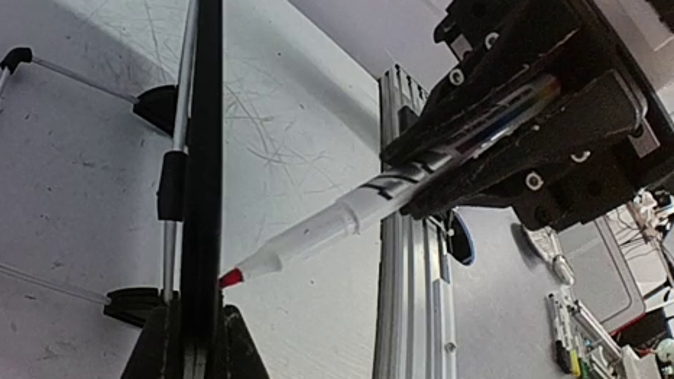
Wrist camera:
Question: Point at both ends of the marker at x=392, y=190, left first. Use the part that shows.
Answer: x=218, y=281 and x=556, y=80

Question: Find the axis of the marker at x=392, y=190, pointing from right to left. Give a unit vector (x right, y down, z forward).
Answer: (-0.85, 0.46, -0.25)

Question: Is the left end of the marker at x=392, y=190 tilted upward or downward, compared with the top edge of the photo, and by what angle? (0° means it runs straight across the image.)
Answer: 31 degrees downward.

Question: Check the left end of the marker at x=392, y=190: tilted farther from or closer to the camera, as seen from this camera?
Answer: Closer to the camera.

